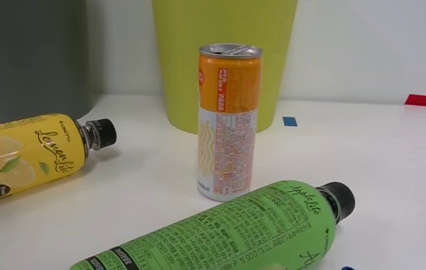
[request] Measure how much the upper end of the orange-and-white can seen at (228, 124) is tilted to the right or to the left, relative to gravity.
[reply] right by 3°
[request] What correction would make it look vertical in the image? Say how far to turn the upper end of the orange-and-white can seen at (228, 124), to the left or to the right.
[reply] turn it left by 6°
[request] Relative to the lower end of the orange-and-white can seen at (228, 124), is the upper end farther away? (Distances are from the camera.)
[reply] no
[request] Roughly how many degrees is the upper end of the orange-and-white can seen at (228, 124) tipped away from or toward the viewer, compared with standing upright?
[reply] 0°
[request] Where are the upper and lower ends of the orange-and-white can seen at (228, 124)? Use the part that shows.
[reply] (236, 44) and (220, 200)
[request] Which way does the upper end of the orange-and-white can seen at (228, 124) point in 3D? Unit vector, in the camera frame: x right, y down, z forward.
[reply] [0.07, -0.92, -0.40]
